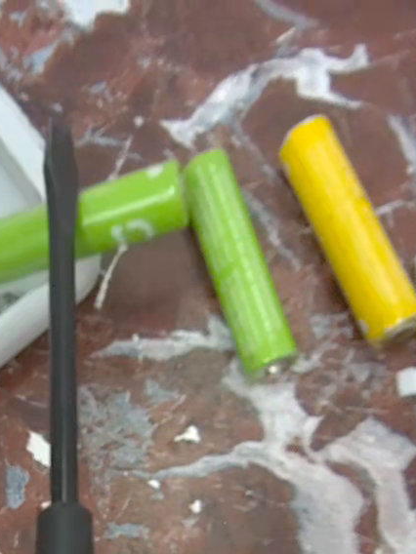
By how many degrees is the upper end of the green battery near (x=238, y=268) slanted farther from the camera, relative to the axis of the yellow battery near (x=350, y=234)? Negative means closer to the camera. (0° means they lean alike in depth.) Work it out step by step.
Ends: upper (x=198, y=155); lower (x=274, y=372)
Axis, lower to upper (right, down, forward): x=-0.35, y=-0.82, z=0.46
Other ends: upper (x=296, y=126); lower (x=401, y=337)
Other axis, lower to upper: x=-0.44, y=-0.79, z=0.42
Result: 2

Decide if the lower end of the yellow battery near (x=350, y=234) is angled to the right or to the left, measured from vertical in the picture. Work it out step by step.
Ends: lower (x=401, y=337); upper (x=296, y=126)
Result: To the right.

